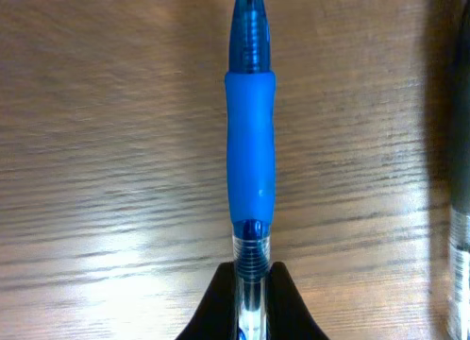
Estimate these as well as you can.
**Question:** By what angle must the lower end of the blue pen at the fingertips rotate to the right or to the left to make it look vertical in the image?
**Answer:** 0 deg

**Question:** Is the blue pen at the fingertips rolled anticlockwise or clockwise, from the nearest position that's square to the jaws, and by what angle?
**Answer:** anticlockwise by 1 deg

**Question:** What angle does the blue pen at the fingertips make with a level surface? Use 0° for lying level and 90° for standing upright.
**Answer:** 10 deg

